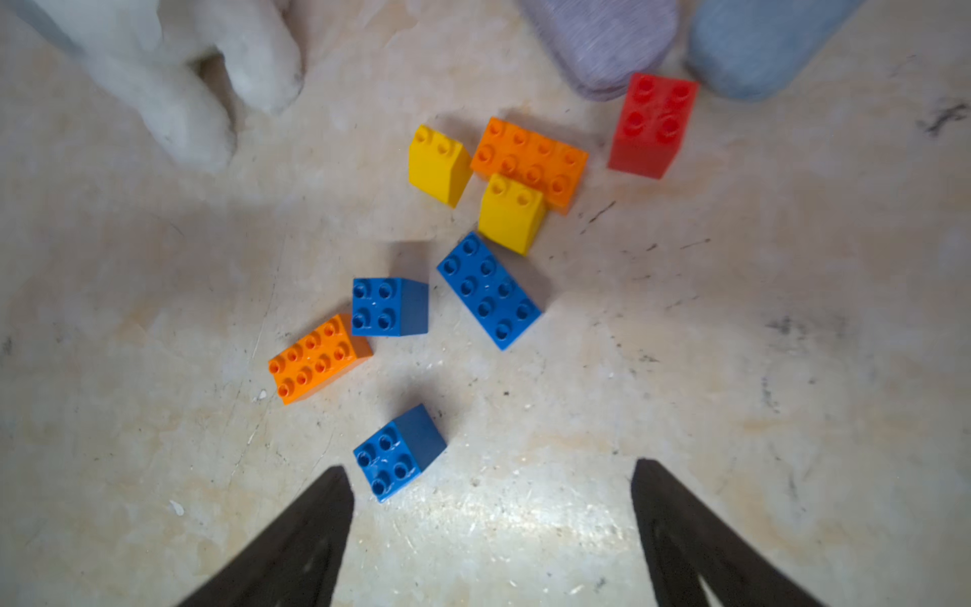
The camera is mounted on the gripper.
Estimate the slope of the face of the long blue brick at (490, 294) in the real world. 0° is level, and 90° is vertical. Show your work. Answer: Normal (right, down, forward): x=-0.24, y=-0.07, z=-0.97
Up: x=-0.23, y=-0.05, z=-0.97
Result: 1 degree.
